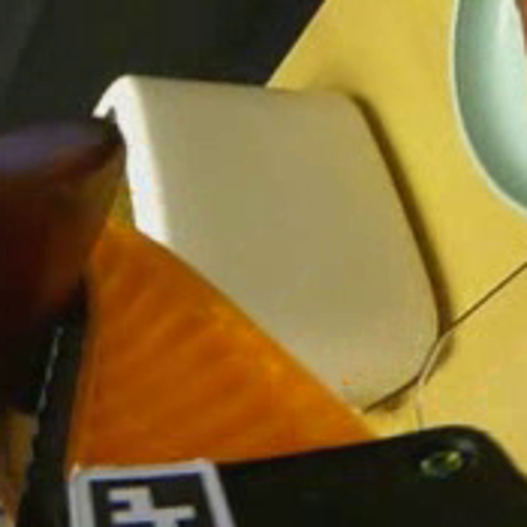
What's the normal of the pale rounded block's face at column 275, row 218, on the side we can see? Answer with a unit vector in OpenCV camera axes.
(0.53, -0.48, -0.70)

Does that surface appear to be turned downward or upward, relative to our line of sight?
up

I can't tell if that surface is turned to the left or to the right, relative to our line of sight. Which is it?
right

